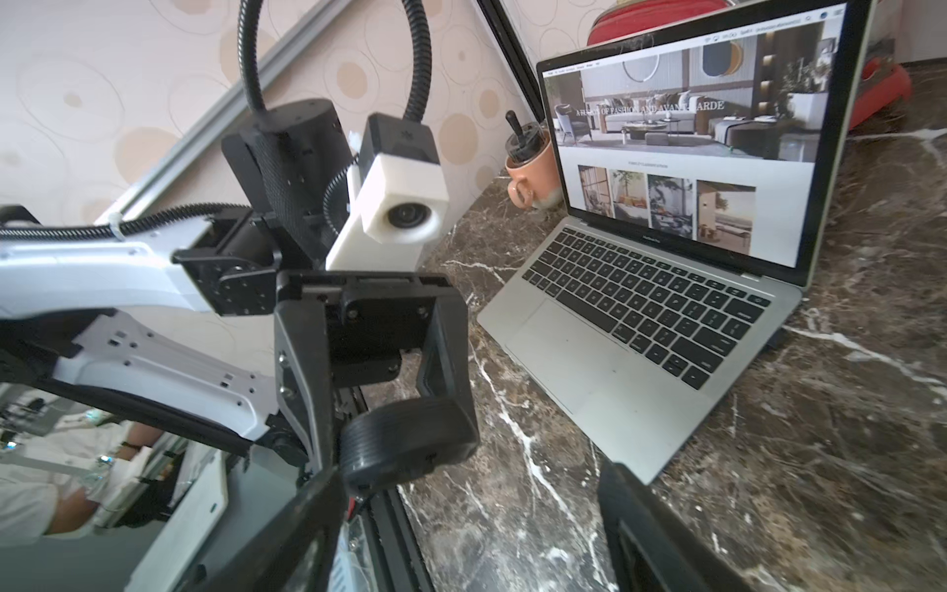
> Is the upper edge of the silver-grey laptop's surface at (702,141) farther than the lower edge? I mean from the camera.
no
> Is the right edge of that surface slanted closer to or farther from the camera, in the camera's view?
closer to the camera
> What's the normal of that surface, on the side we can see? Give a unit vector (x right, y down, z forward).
(-0.81, 0.55, -0.20)
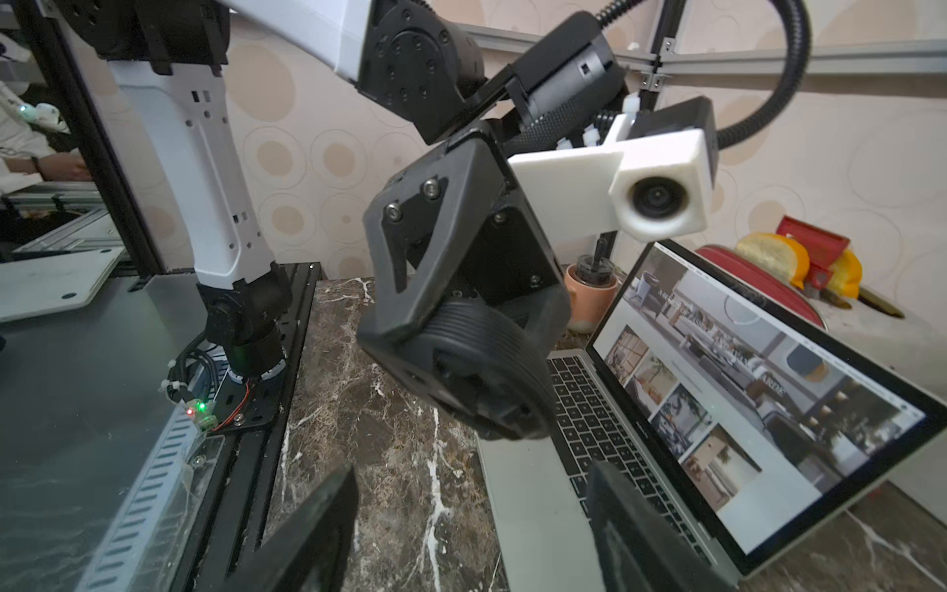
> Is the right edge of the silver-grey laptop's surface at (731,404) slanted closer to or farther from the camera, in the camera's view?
closer to the camera
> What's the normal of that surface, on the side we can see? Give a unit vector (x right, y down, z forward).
(-0.92, -0.18, -0.35)
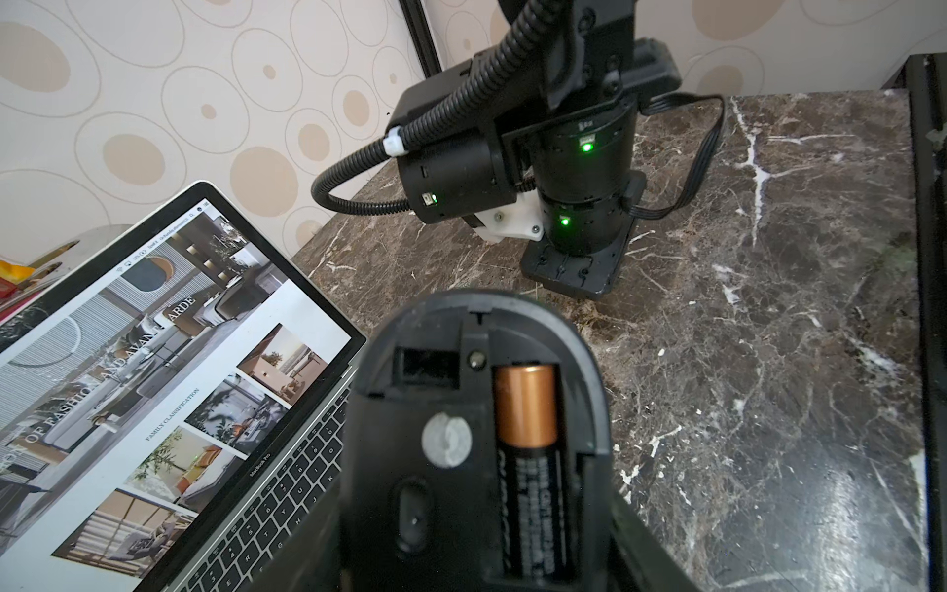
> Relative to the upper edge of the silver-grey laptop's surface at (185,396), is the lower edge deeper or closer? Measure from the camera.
deeper
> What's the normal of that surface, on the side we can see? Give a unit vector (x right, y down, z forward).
(0.65, 0.12, -0.75)
